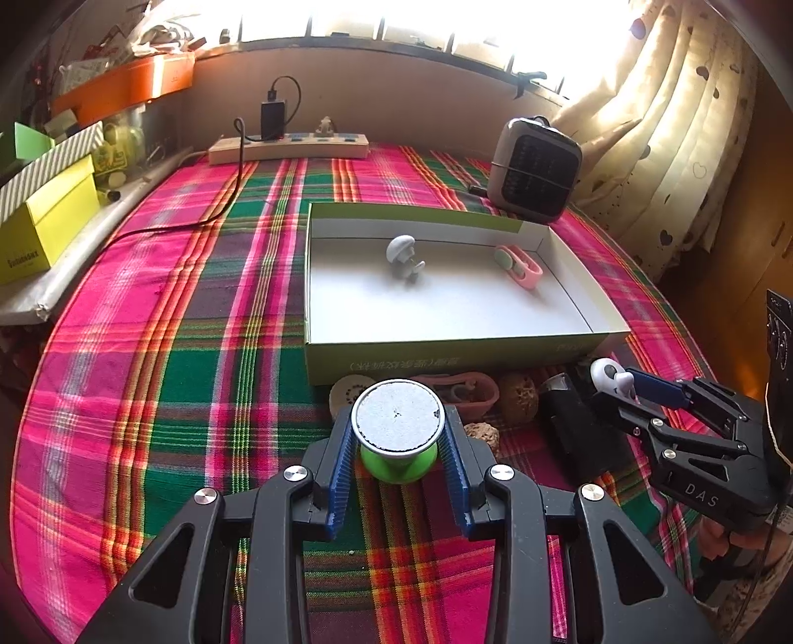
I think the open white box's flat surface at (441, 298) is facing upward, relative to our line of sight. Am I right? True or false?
True.
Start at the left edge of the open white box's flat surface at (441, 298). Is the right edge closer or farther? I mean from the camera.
Farther.
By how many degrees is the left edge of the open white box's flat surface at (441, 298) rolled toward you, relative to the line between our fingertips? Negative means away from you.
9
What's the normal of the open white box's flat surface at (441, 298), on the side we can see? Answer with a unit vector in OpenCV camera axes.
x=0.18, y=-0.66, z=-0.73
